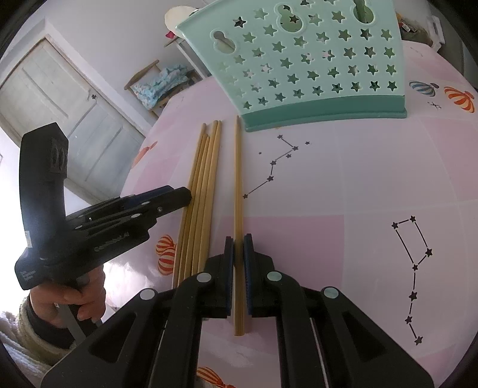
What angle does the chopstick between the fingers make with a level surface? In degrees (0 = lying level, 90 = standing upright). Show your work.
Ends: lower (x=239, y=335); upper (x=238, y=116)
Axis, upper to lower (right, down, forward): x=0.01, y=0.81, z=-0.59
Up: x=-0.45, y=-0.52, z=-0.73
Result: 0 degrees.
